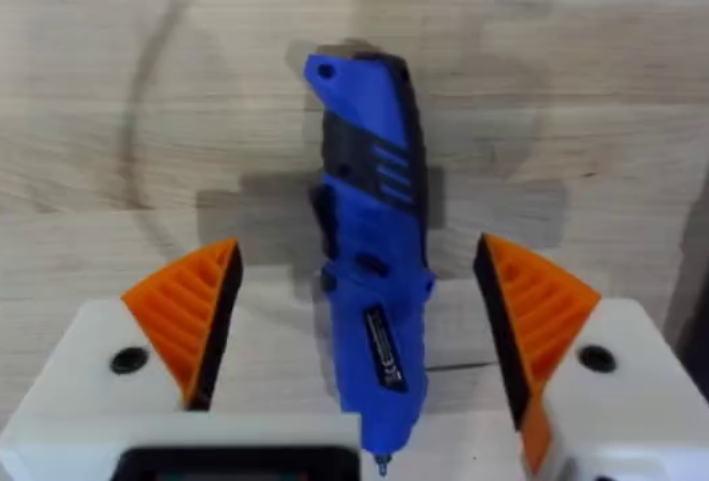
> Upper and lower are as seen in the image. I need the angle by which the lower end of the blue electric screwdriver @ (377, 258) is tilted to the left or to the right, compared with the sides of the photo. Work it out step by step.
Ends: lower (383, 474); upper (371, 51)
Result: right by 2°
